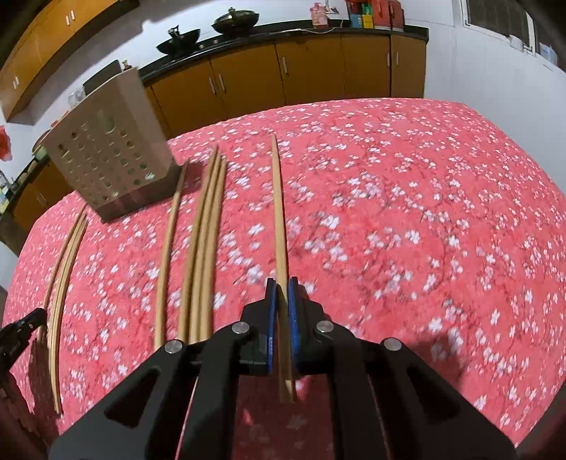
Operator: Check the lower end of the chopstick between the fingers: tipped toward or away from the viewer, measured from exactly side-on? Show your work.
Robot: Ends: lower (287, 403); upper (276, 133)
Axis, upper to lower (right, down, forward): x=0.04, y=0.77, z=-0.64
Result: Toward the viewer
